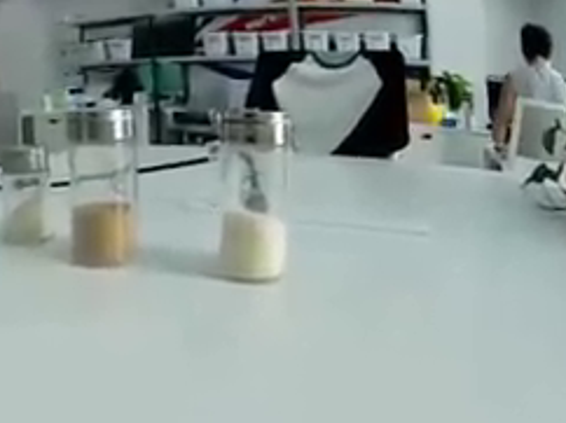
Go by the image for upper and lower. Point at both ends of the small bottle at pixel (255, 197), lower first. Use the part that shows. (250, 282) and (254, 112)
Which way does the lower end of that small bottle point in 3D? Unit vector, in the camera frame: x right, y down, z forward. x=-0.05, y=0.97, z=0.23
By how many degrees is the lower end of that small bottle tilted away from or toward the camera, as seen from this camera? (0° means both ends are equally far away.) 12 deg away from the camera
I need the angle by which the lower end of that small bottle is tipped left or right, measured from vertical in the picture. 1 deg left
